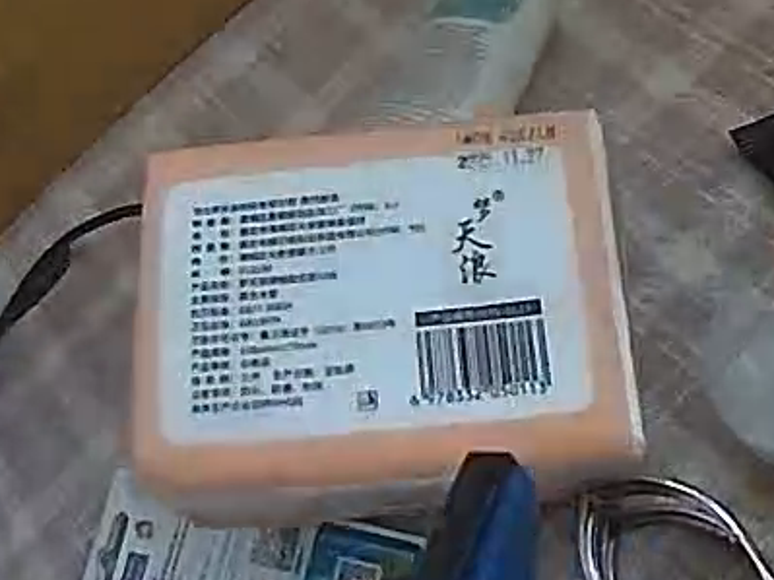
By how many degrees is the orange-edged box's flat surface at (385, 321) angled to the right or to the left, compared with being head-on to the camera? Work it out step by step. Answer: Normal (right, down, forward): [-0.14, -0.37, -0.92]
Result: to the left by 9 degrees
